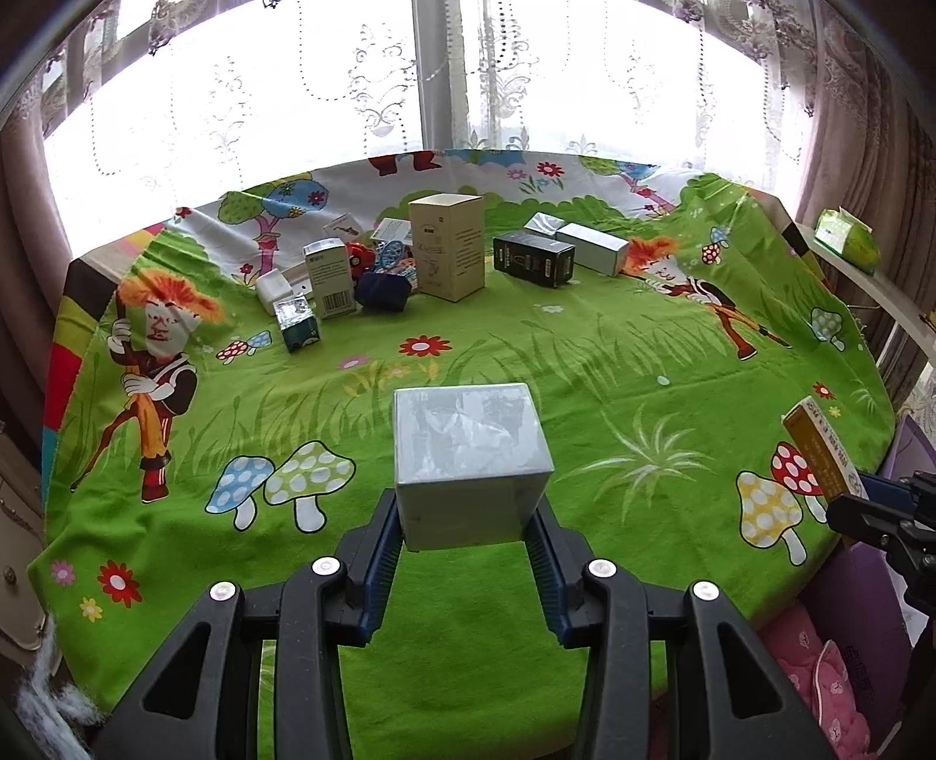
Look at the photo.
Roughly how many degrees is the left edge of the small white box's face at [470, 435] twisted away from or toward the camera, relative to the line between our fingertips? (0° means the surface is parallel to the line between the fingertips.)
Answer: 2 degrees toward the camera.
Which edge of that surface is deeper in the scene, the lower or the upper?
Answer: The upper edge.
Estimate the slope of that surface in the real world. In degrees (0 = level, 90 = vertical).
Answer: 7 degrees.
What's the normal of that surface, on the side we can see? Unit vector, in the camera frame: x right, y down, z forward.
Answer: [0.06, -0.71, -0.70]
